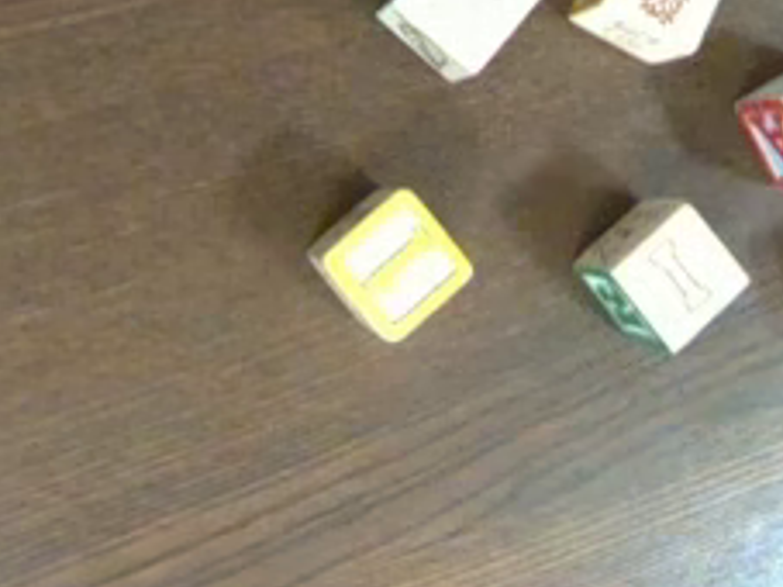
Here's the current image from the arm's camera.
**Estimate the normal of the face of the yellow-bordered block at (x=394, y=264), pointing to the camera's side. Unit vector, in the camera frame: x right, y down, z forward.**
[0.20, 0.12, -0.97]

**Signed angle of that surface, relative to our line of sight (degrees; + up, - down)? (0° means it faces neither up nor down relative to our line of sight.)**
-6

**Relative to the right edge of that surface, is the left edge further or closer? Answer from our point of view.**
Closer.

